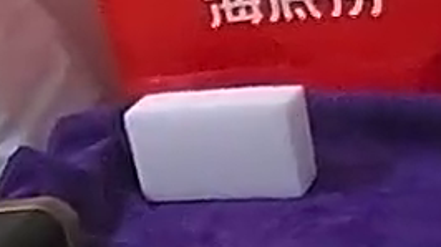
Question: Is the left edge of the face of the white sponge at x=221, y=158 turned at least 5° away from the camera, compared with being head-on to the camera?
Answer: yes

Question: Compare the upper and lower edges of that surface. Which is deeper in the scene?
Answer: the lower edge

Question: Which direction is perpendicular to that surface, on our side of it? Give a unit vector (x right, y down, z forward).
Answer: [-0.32, 0.31, -0.90]

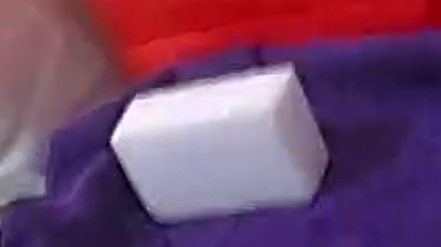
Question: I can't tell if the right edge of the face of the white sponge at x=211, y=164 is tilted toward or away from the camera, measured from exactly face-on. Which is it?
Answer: toward the camera

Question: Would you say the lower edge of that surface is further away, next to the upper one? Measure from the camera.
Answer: yes

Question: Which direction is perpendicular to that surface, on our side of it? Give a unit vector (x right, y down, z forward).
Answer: [-0.31, 0.57, -0.76]

